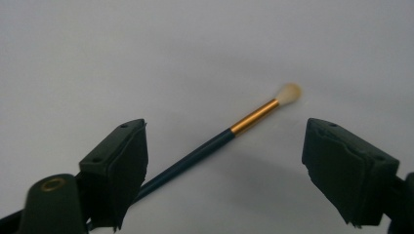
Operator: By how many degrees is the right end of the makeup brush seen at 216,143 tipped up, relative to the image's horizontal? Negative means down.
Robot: 34
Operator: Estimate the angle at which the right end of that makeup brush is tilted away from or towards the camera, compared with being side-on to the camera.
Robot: away from the camera by 5 deg
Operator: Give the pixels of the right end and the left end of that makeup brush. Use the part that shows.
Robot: 299,87 and 131,199
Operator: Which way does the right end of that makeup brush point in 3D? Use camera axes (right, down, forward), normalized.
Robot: [0.83, -0.54, 0.10]
